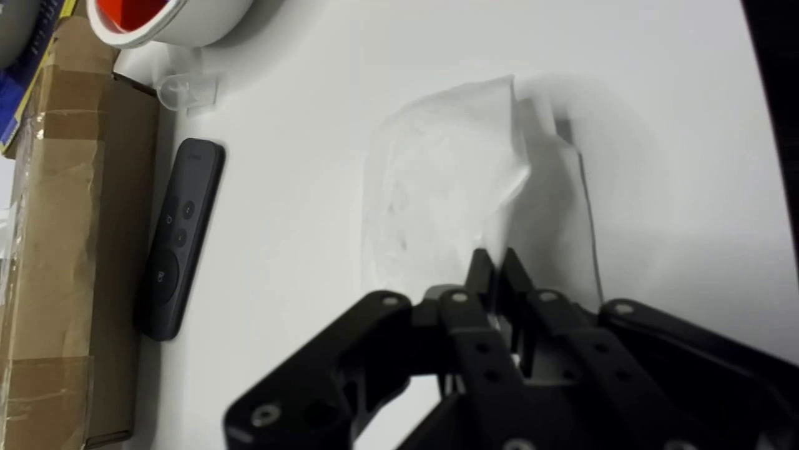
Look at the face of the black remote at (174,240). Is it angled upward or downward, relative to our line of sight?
Up
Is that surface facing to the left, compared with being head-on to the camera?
Yes
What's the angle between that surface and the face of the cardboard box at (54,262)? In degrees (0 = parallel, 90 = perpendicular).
44 deg
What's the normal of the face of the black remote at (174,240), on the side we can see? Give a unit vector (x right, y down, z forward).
[-0.51, -0.16, -0.85]
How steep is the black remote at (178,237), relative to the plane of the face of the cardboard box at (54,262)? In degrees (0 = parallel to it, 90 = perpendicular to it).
12 deg
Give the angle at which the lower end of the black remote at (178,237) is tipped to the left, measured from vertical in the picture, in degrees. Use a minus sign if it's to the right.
15
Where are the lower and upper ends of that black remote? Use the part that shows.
(151,339) and (204,140)
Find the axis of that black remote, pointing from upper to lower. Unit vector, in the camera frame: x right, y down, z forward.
[-0.23, 0.97, -0.05]
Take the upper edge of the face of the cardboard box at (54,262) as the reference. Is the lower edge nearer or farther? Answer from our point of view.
Nearer
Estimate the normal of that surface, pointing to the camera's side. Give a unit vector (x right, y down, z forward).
[0.24, -0.20, -0.95]
